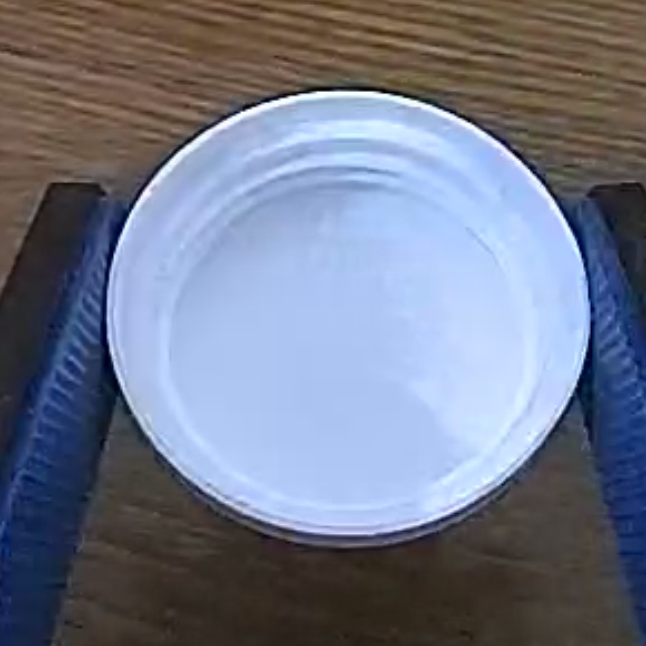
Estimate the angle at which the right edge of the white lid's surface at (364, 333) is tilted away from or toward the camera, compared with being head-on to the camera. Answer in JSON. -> {"direction": "none", "degrees": 0}
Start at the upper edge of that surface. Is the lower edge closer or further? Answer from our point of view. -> closer
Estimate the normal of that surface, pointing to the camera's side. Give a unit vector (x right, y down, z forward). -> x=-0.03, y=-0.32, z=-0.95
